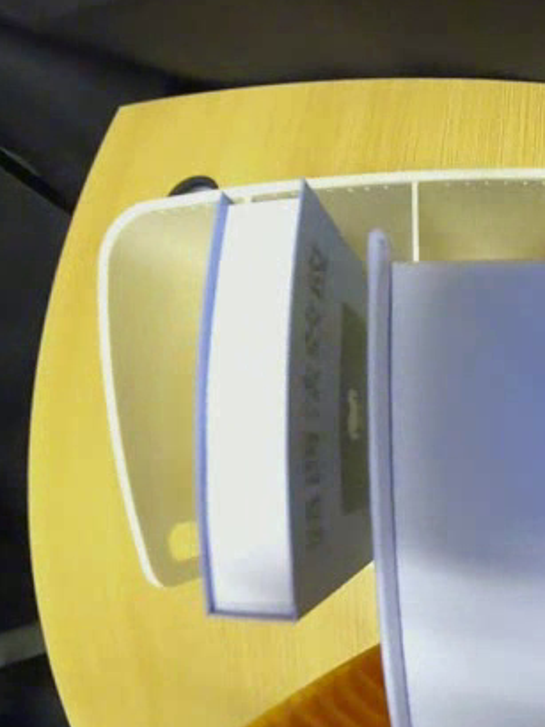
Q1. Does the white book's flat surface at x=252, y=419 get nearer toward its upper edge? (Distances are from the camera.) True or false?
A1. false

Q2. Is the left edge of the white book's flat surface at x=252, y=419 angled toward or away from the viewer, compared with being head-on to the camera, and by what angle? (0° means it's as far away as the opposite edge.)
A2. away by 20 deg

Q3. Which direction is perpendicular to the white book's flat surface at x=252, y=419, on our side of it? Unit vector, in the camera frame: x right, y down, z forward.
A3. [-0.31, -0.24, -0.92]

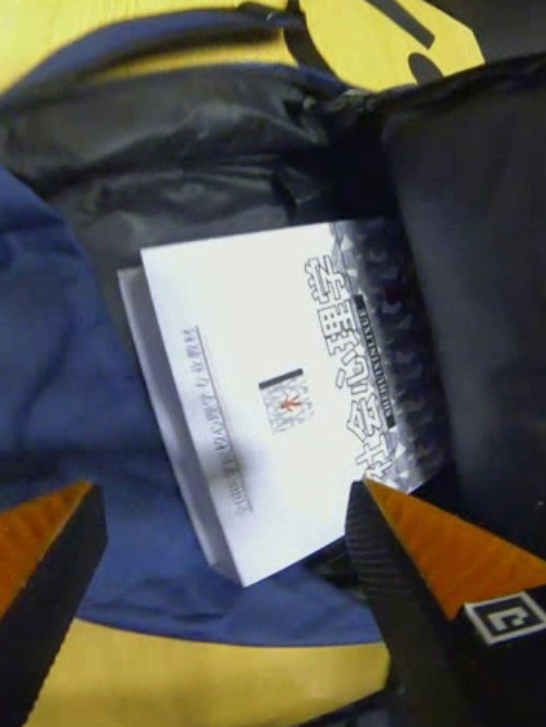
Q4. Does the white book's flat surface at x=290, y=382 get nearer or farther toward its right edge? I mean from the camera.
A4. farther

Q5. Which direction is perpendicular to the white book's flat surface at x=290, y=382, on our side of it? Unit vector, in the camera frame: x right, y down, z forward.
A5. [0.53, 0.01, -0.85]

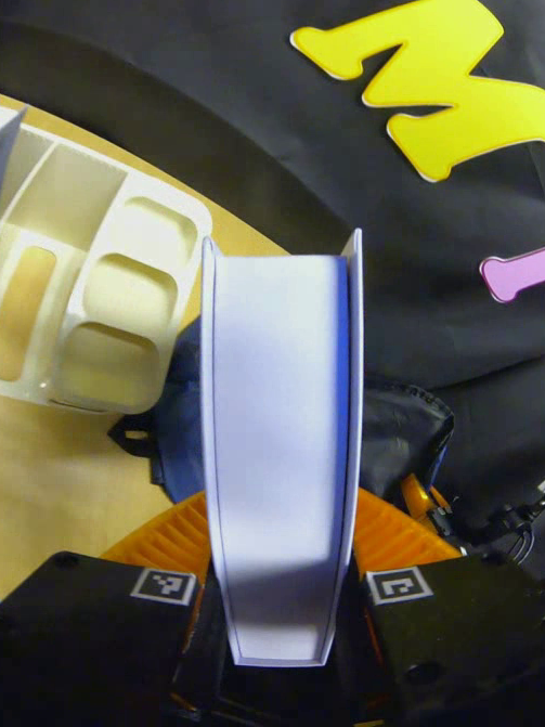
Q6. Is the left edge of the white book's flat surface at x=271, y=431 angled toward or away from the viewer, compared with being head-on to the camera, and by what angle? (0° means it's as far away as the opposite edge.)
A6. 0 deg

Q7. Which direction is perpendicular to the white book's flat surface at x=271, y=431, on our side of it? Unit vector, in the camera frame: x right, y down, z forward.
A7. [0.01, 0.02, -1.00]

